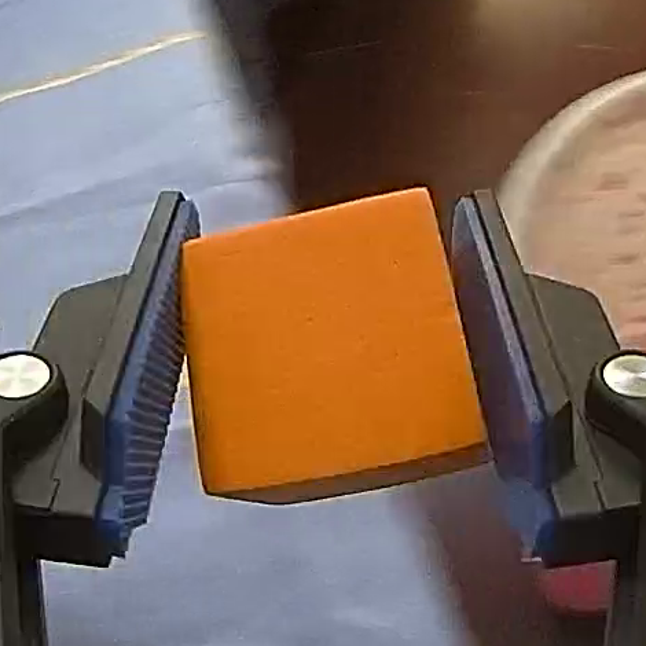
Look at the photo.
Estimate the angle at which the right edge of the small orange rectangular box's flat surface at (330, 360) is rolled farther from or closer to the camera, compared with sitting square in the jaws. closer by 8 degrees
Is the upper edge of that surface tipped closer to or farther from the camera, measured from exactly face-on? farther
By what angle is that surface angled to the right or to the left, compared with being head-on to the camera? left by 7 degrees
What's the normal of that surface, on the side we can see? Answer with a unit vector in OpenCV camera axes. [-0.13, -0.25, -0.96]
